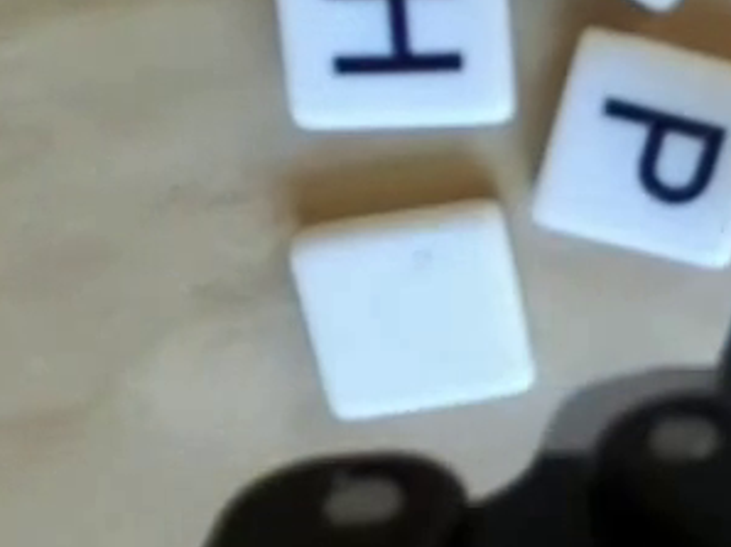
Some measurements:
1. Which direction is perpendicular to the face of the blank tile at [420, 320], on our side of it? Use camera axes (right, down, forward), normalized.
[-0.16, 0.45, -0.88]
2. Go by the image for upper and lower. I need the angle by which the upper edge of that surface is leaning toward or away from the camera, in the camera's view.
29 degrees toward
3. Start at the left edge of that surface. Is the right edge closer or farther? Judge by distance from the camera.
closer
